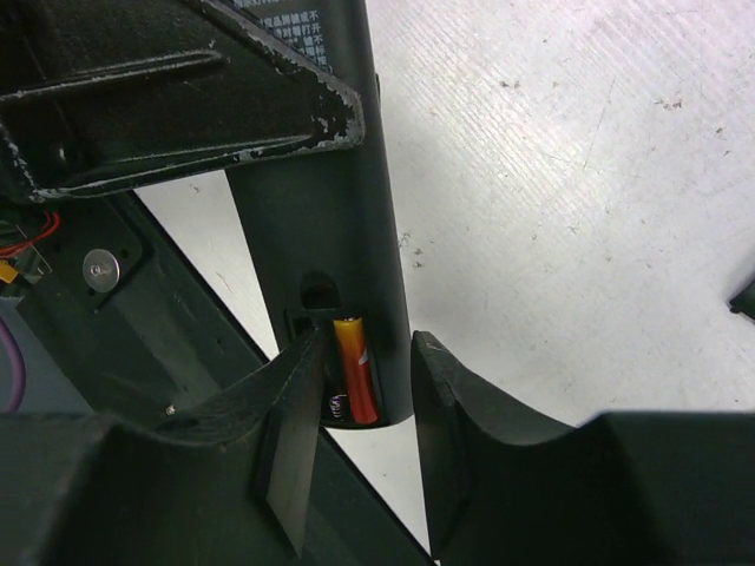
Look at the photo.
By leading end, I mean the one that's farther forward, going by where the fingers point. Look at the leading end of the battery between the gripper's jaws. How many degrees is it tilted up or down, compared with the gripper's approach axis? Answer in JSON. {"direction": "up", "degrees": 64}
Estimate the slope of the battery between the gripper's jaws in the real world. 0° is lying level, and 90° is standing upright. 19 deg
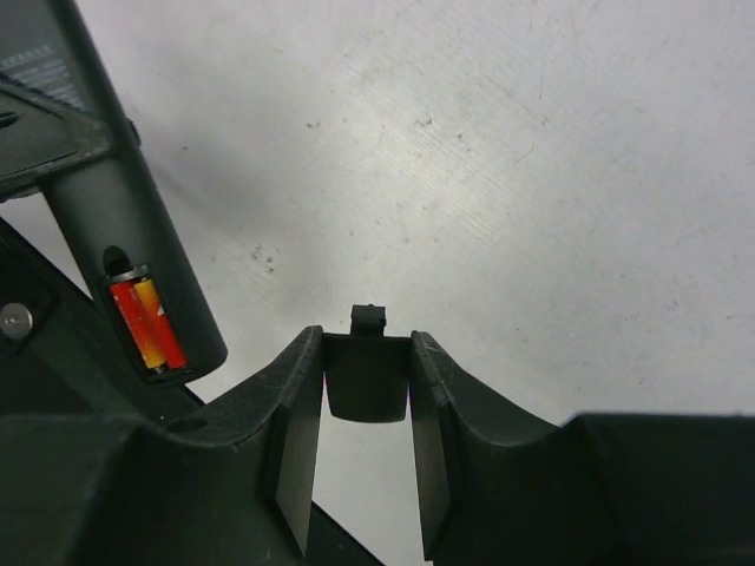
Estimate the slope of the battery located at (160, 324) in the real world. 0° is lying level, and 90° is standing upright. 13 deg
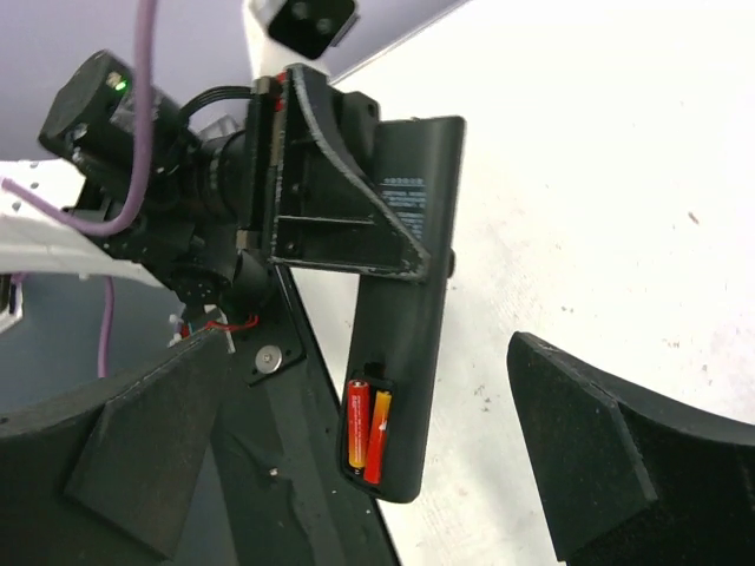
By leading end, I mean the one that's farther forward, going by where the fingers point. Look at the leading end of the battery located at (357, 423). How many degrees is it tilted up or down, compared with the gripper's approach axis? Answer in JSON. {"direction": "up", "degrees": 40}
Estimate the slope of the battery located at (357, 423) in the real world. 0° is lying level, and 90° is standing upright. 24 deg
